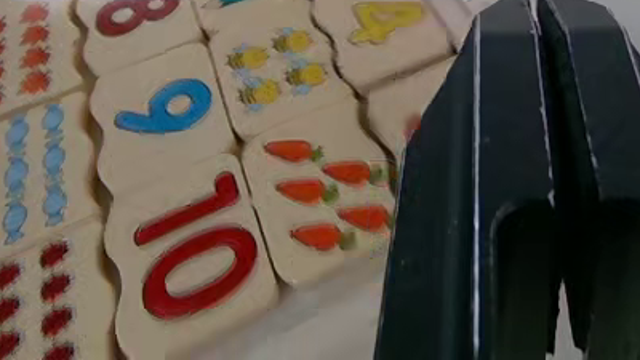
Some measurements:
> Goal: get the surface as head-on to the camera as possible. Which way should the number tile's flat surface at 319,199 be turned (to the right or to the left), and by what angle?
Turn it 11° right
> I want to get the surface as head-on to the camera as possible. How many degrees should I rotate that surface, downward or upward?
Turn it 27° down
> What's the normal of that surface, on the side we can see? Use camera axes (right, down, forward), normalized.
[-0.18, -0.46, -0.87]
